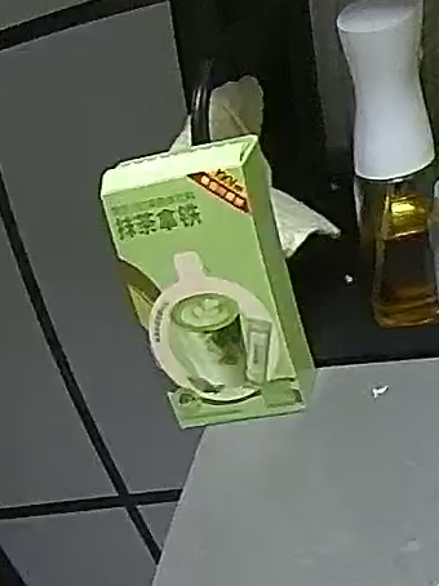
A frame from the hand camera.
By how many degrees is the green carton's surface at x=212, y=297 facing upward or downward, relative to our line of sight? Down by 35 degrees.
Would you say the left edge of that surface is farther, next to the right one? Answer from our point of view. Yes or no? Yes.
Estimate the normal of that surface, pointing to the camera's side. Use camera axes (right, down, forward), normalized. [-0.27, 0.54, -0.79]
